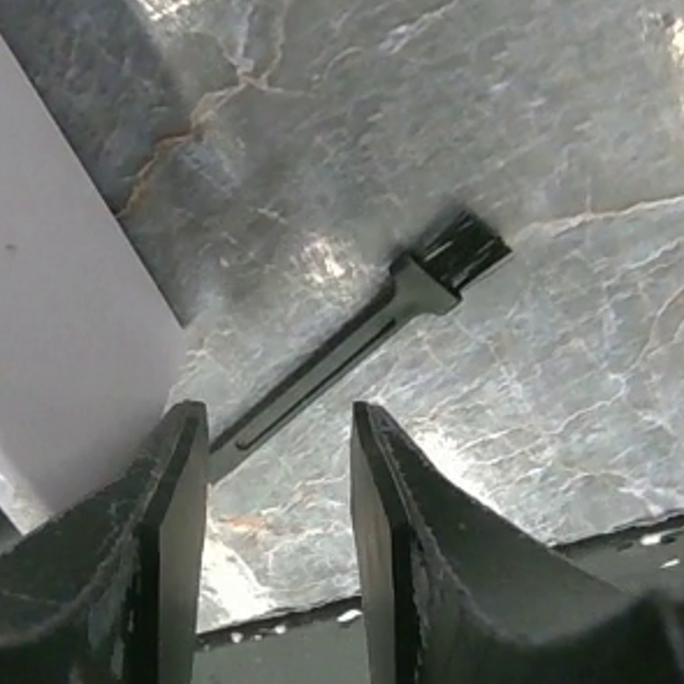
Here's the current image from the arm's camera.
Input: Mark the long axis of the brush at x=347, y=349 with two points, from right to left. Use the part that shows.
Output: x=491, y=227 and x=203, y=471
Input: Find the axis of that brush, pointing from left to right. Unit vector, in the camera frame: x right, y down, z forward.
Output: x=0.67, y=-0.57, z=-0.47
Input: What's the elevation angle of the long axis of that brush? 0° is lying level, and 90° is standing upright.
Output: 1°.
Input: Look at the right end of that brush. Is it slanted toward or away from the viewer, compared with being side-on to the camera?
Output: Toward the viewer.
